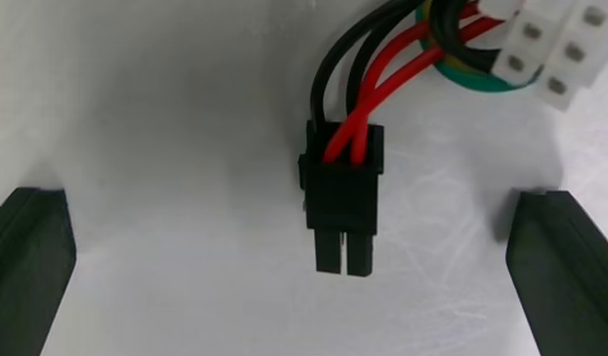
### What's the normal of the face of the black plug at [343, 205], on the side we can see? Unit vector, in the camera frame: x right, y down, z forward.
[-0.07, 0.62, -0.78]

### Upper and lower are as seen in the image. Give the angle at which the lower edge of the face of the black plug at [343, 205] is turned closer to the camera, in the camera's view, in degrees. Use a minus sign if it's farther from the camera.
-41

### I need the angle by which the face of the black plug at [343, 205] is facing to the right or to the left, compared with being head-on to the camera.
0°

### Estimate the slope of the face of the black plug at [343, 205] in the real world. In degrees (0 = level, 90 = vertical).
8°

